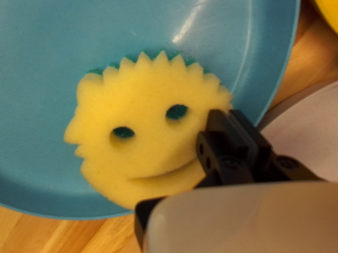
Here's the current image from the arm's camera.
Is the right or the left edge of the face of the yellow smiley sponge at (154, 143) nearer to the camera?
Left

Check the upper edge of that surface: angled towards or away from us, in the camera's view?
Towards

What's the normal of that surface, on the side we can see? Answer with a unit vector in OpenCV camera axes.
x=0.19, y=0.36, z=-0.91

